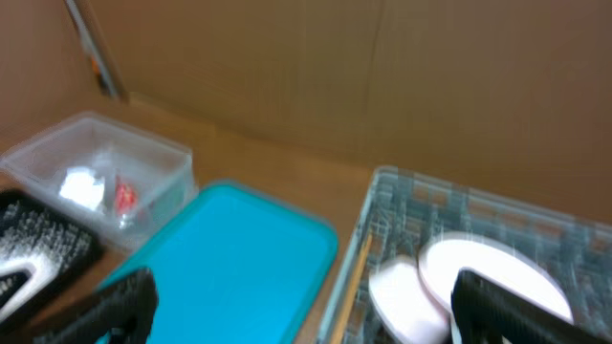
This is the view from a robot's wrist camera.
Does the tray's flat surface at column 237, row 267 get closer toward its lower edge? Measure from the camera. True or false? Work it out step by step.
Normal (right, down, forward): (0.02, -0.75, -0.67)
Result: true
